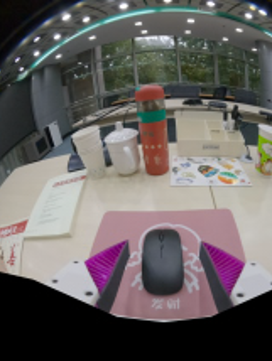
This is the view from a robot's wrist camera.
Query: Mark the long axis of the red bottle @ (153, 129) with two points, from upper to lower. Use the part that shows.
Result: (149, 85) and (158, 174)
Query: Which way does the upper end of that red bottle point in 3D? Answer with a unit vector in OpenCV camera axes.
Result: [-0.17, -0.84, -0.52]
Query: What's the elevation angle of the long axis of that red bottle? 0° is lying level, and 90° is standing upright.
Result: 86 degrees.
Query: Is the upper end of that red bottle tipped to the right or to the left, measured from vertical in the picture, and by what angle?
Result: 6 degrees left.
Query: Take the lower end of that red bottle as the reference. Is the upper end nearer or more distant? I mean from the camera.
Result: Nearer.
